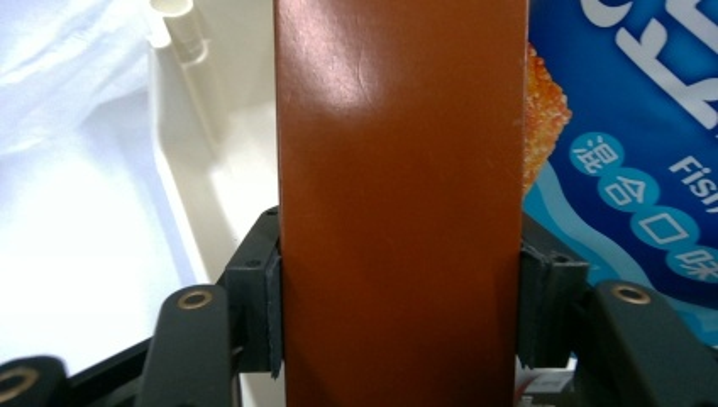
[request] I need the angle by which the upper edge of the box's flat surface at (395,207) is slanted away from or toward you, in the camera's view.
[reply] Toward me by 6°
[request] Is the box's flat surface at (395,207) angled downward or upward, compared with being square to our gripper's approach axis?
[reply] Upward
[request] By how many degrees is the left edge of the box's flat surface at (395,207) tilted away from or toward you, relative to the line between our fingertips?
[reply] Away from me by 1°
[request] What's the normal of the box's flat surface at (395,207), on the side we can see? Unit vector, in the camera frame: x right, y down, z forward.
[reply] x=-0.01, y=0.10, z=-1.00
